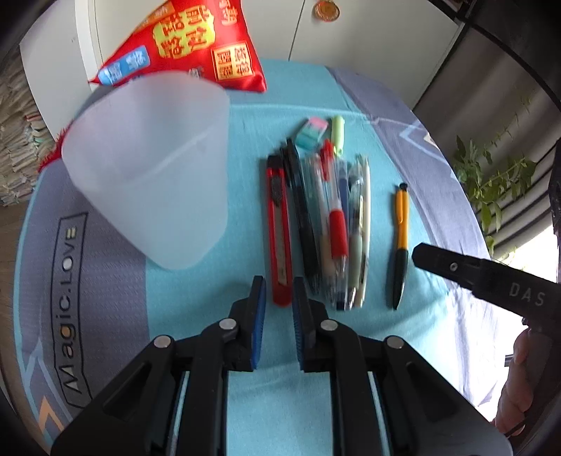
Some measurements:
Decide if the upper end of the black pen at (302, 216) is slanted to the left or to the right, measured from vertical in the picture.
to the left

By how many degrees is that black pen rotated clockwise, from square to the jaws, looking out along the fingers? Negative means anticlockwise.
-9

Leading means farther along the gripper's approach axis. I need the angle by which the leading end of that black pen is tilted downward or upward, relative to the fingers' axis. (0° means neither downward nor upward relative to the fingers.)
upward by 49°

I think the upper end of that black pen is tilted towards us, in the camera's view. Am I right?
nope

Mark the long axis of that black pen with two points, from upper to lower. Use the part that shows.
(287, 138) and (316, 293)

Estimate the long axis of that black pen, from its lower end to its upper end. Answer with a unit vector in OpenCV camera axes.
x=-0.11, y=-0.90, z=0.43

